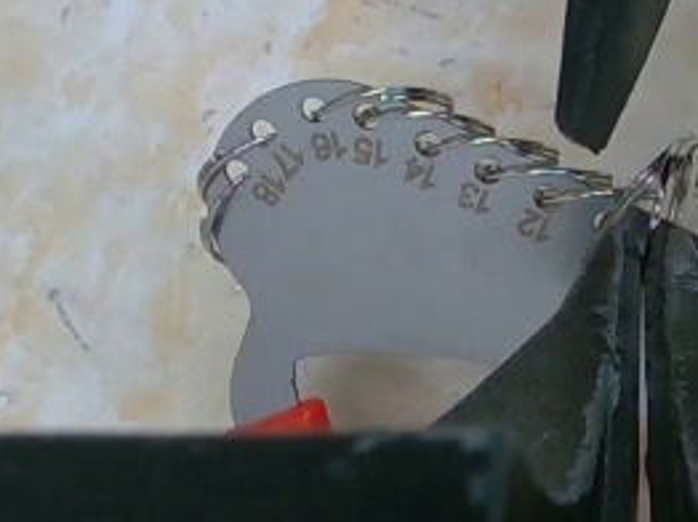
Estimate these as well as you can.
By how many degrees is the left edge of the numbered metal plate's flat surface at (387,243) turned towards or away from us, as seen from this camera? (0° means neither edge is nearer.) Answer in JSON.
{"direction": "away", "degrees": 21}
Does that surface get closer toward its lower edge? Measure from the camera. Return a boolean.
false
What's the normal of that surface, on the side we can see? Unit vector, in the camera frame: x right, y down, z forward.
x=-0.38, y=0.24, z=-0.89
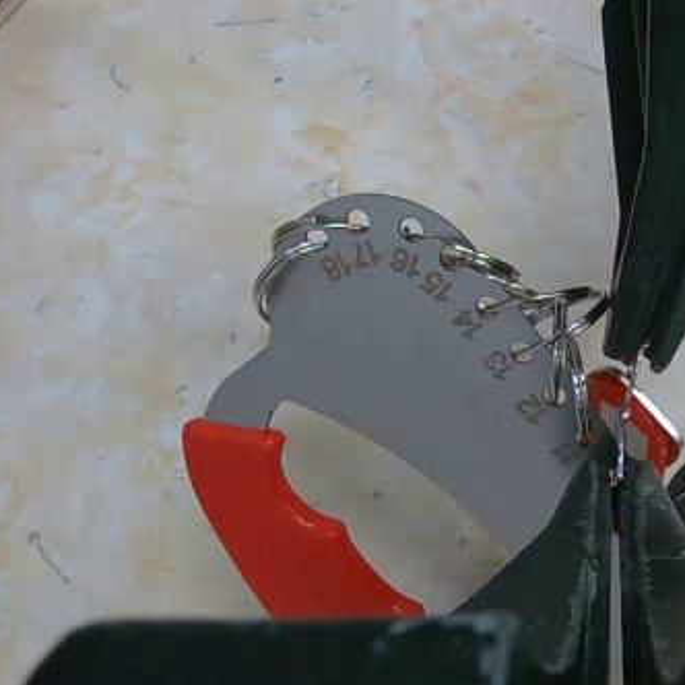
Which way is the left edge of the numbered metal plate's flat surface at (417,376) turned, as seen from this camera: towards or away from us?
away
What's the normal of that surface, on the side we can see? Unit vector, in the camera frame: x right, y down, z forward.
x=-0.40, y=0.34, z=-0.85
